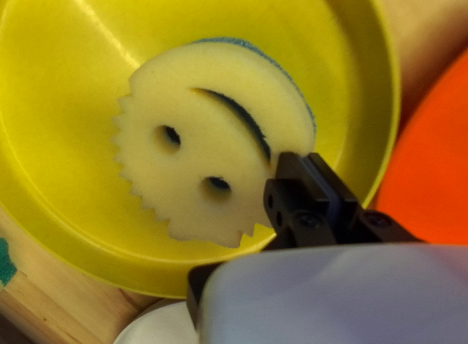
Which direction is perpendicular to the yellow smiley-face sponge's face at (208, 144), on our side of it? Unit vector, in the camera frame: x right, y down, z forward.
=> [-0.20, 0.48, -0.85]
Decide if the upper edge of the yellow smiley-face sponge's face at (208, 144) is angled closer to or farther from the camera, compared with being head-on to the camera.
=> closer
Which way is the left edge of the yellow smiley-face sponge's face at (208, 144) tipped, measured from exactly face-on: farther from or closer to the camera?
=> farther
